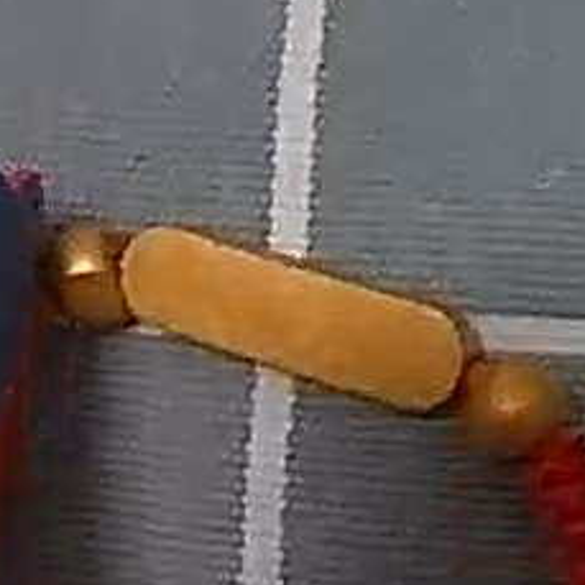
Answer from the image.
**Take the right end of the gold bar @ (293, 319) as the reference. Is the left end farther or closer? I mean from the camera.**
Farther.

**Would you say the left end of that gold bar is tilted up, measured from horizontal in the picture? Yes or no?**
Yes.

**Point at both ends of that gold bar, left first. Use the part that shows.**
(119, 261) and (468, 371)

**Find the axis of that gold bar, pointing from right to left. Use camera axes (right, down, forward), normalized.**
(-0.91, -0.28, 0.32)

